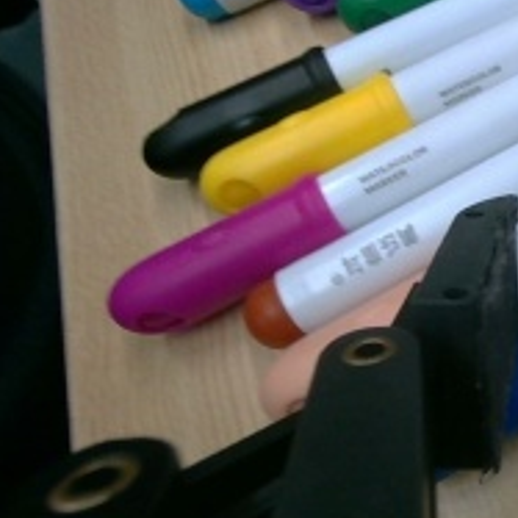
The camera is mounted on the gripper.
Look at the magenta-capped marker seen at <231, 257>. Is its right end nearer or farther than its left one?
nearer
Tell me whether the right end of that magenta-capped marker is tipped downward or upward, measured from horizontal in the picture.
up
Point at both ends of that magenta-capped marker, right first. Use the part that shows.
<328, 202> and <117, 321>
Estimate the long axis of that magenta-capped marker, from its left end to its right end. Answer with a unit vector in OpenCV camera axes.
x=0.80, y=-0.50, z=-0.33
